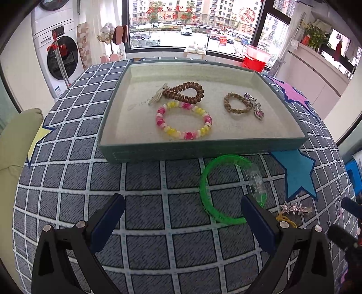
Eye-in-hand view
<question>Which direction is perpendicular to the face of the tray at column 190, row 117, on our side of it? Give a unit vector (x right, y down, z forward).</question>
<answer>(0.08, -0.57, -0.82)</answer>
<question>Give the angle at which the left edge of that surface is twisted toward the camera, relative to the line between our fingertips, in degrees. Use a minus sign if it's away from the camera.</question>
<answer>4</answer>
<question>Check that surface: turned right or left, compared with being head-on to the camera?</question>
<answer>right</answer>
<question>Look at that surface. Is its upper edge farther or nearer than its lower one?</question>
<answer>farther</answer>
